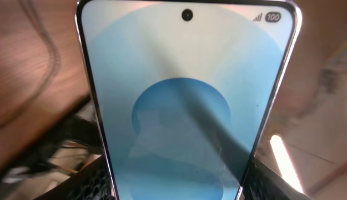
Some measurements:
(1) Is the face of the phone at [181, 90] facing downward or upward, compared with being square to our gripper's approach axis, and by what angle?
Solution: 2 degrees upward
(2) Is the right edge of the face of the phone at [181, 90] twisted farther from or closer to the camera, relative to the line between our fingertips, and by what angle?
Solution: 0 degrees
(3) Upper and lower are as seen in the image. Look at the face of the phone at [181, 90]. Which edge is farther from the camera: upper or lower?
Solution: the lower edge
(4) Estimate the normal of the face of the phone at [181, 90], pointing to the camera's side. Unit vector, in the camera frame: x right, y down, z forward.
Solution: [-0.03, 0.41, -0.91]
